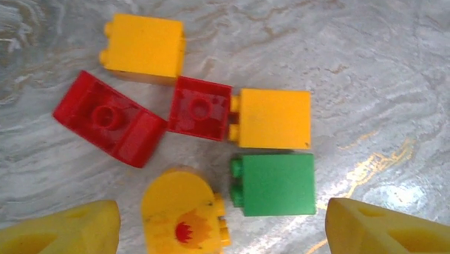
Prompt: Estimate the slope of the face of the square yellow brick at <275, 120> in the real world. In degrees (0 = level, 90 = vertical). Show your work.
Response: Normal (right, down, forward): [0.08, -0.04, -1.00]
Up: [0.07, -0.04, -1.00]
Result: 0°

